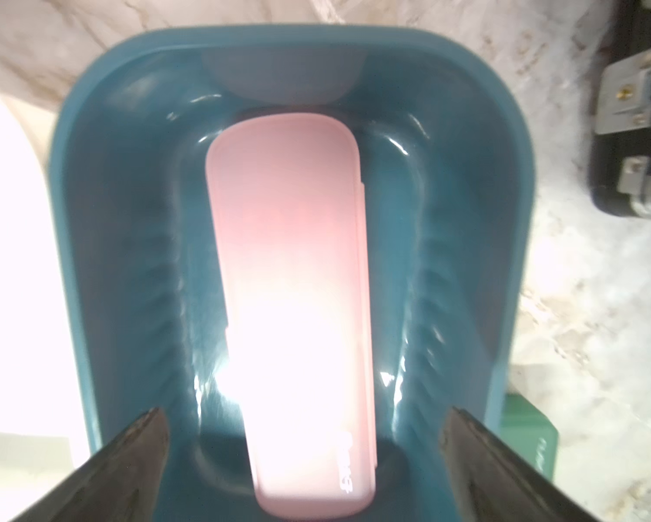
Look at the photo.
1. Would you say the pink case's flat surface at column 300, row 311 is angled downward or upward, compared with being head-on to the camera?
Down
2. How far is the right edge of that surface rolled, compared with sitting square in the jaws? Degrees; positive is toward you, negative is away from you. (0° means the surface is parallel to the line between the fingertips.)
2
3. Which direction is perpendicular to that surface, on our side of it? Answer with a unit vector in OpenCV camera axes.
x=0.03, y=0.22, z=-0.98
